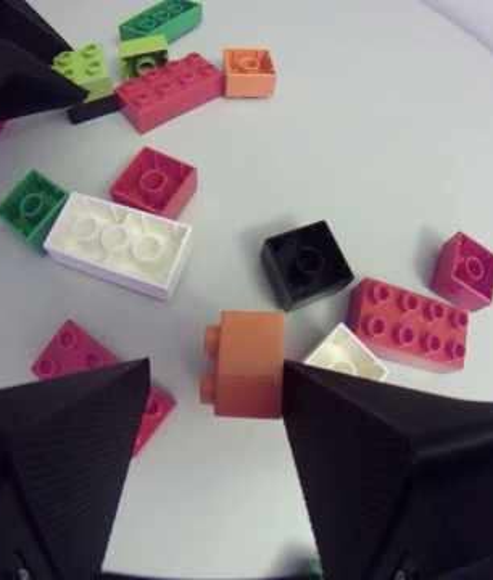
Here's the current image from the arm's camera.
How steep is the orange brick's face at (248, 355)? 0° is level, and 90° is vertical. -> 3°
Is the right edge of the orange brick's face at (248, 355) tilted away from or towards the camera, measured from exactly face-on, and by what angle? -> away by 8°
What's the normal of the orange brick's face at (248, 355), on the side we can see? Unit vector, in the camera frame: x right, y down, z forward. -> (0.12, -0.27, -0.96)
